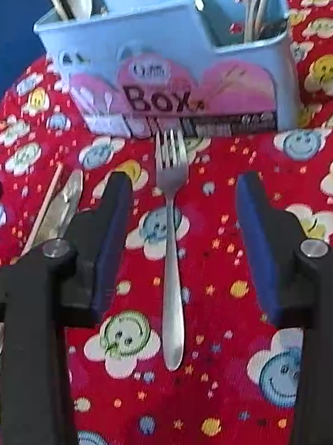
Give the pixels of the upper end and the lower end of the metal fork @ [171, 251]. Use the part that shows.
[171, 130] and [173, 370]

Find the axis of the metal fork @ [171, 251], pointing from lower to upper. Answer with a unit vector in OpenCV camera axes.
(0.01, -0.82, 0.57)

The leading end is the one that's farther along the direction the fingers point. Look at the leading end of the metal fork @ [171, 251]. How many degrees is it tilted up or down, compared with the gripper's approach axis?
19 degrees up

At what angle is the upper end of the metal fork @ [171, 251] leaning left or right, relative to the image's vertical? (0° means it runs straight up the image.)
1 degree left

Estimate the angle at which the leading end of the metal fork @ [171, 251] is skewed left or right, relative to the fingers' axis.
2 degrees left

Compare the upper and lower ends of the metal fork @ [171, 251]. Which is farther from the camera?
Upper

